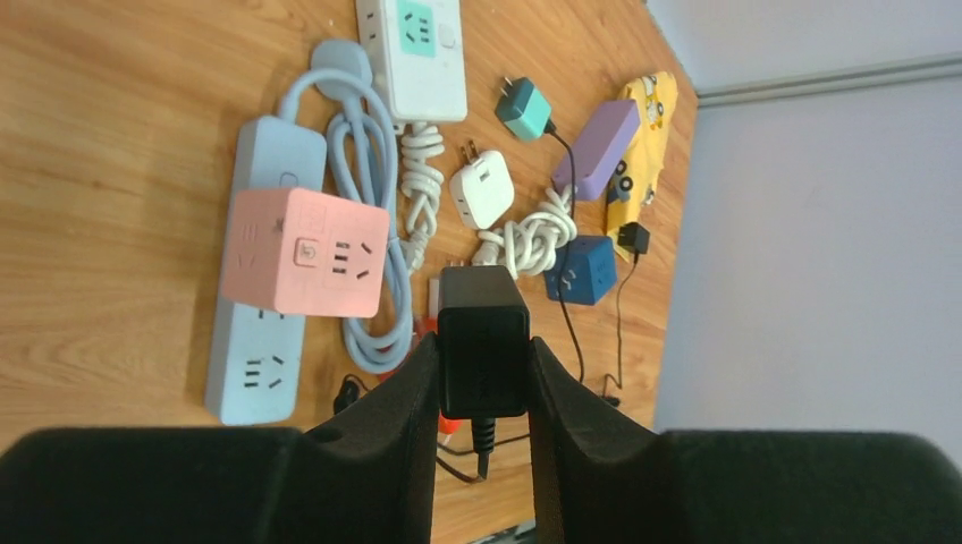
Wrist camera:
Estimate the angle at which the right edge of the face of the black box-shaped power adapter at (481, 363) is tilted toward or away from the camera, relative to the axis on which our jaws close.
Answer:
away by 6°
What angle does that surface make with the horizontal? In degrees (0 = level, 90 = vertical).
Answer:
46°
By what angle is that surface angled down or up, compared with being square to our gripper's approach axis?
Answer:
up by 35°
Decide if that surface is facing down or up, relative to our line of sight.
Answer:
down
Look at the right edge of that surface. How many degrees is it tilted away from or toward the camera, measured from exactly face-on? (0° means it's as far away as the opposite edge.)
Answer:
away by 5°
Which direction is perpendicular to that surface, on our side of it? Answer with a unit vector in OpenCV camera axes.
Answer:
(0.08, 0.25, -0.96)
